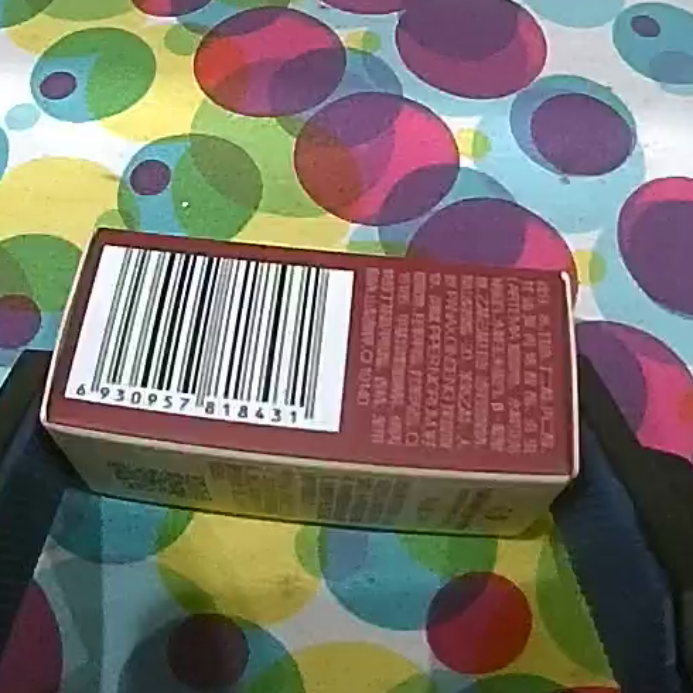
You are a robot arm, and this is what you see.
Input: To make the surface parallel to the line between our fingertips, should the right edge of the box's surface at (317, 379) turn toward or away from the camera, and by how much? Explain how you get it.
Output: Normal (right, down, forward): [0.03, -0.38, -0.92]
Line between the fingertips: [1.00, 0.00, 0.05]
Result: turn it 1 deg away from the camera
